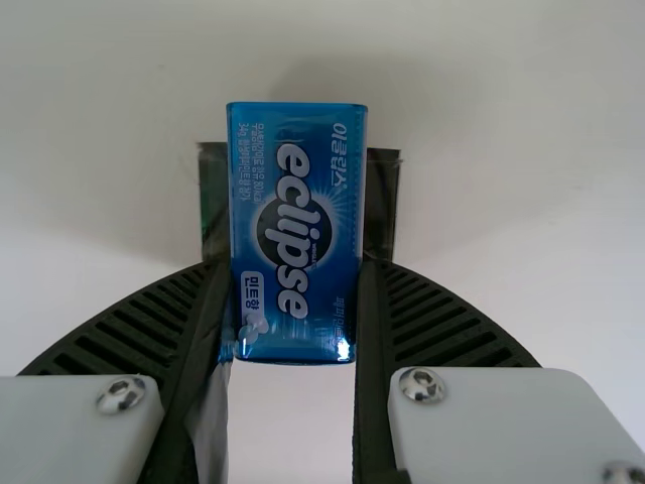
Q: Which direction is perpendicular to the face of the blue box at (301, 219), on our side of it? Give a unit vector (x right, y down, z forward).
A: (-0.01, 0.22, -0.98)
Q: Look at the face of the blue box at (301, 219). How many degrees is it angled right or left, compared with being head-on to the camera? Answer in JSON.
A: {"direction": "left", "degrees": 3}
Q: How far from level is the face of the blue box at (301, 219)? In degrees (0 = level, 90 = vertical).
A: 3°
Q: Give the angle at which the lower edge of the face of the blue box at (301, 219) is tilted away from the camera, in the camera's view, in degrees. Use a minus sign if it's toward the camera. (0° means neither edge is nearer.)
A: 9
